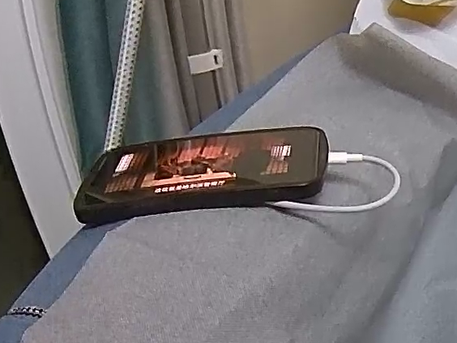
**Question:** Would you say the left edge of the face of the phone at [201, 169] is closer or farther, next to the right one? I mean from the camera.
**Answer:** farther

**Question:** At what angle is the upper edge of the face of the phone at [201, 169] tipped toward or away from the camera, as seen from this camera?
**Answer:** away by 60 degrees

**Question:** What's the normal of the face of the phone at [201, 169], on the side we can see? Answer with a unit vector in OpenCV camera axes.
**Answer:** x=-0.14, y=-0.85, z=-0.50

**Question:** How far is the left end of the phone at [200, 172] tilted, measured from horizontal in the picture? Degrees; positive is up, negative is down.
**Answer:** -8

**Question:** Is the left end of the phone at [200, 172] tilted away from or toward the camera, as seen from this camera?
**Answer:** away

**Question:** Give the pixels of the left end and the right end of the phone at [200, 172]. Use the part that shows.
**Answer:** [73, 194] and [330, 159]

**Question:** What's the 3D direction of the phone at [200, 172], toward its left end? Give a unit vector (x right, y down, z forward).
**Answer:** x=-0.99, y=0.08, z=0.14

